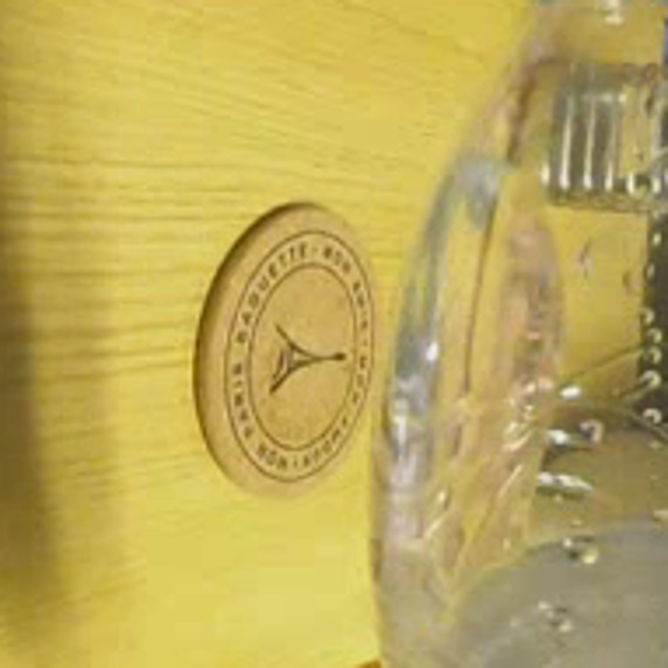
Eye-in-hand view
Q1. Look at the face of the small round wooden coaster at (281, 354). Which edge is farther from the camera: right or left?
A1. the right edge

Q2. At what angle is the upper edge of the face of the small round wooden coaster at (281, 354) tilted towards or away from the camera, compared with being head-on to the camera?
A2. towards the camera by 1°

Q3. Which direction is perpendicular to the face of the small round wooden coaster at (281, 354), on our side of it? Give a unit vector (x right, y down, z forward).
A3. (0.83, -0.01, -0.55)

